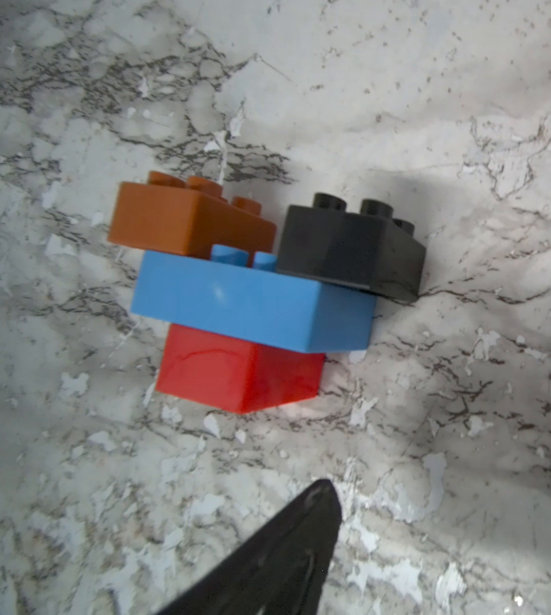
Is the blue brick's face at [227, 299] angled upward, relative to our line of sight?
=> Yes.
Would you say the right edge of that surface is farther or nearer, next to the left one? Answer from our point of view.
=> Nearer.
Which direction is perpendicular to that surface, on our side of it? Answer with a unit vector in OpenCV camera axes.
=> [-0.67, -0.12, -0.73]
